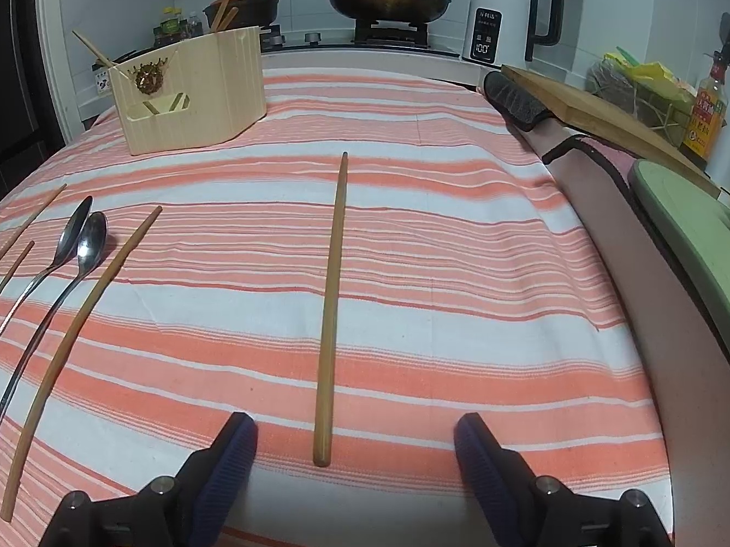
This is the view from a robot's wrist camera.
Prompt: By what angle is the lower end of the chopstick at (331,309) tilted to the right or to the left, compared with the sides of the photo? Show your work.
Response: Ends: lower (320,467); upper (345,151)
Result: left by 4 degrees

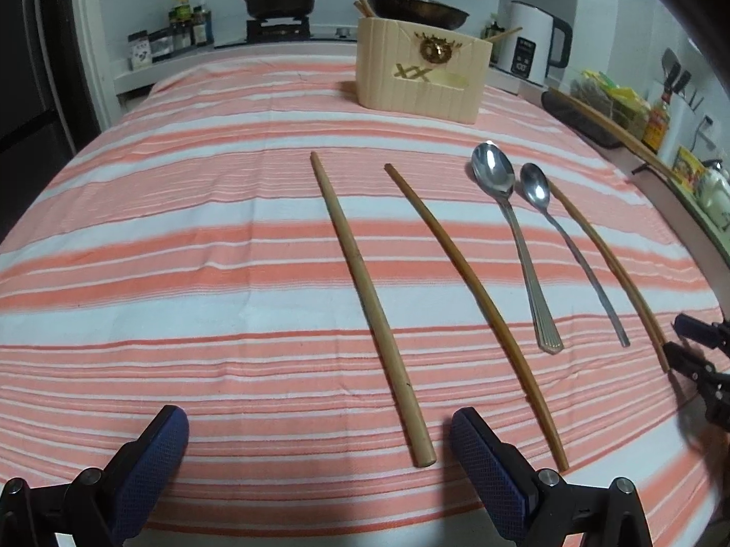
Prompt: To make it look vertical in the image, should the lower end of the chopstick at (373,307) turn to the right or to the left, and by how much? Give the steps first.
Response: Ends: lower (425,466); upper (310,152)
Result: turn it left by 20 degrees

